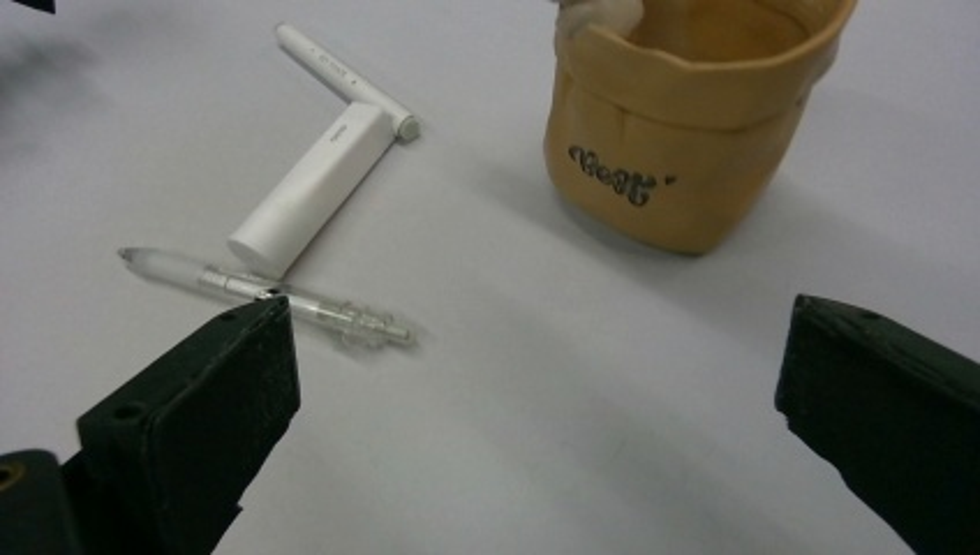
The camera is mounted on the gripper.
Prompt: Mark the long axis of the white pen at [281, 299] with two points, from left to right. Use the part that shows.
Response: [118, 251] and [416, 339]

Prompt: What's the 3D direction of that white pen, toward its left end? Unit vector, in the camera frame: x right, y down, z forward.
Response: x=-0.93, y=-0.22, z=0.30

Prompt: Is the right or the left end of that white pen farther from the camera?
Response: The left end.

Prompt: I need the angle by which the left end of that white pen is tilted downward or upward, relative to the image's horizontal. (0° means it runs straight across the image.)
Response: Upward by 16°.

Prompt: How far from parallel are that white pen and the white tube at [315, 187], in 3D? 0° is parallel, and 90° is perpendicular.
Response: 86°.

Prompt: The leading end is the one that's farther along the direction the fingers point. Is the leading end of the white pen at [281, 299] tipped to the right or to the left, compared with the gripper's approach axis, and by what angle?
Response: To the left by 69°.

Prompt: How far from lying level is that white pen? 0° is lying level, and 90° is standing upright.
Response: 1°.

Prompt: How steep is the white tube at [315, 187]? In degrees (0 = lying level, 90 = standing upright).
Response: 2°.

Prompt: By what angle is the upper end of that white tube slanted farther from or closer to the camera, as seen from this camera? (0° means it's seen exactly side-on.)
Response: Farther from the camera by 27°.

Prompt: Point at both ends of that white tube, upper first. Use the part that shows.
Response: [382, 110] and [246, 267]

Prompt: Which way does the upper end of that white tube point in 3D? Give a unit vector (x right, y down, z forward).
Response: x=0.42, y=-0.77, z=0.49

